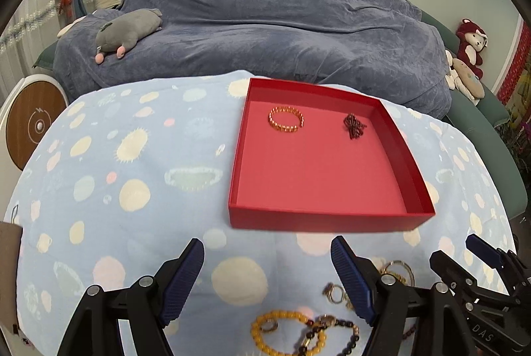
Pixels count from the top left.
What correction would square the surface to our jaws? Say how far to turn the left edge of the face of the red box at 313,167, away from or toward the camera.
Turn it 4 degrees away from the camera

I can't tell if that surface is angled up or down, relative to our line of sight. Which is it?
Up

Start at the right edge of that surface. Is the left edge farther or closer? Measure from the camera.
Closer

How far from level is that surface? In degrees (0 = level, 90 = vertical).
0 degrees

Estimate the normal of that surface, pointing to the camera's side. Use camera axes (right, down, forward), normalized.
x=0.09, y=-0.58, z=-0.81

